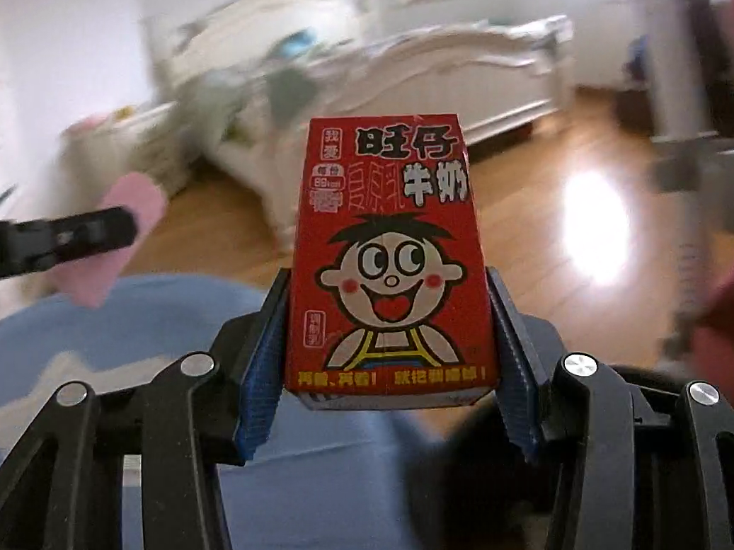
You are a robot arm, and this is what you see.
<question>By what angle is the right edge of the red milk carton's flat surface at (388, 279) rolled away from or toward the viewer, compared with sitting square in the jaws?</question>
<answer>toward by 2°</answer>
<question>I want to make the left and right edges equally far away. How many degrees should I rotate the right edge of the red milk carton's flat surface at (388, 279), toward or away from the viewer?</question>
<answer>turn it away from the viewer by 1°</answer>
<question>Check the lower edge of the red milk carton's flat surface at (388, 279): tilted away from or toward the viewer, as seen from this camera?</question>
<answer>toward</answer>
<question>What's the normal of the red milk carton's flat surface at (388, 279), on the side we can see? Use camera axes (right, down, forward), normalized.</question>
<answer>[-0.07, -0.32, -0.94]</answer>
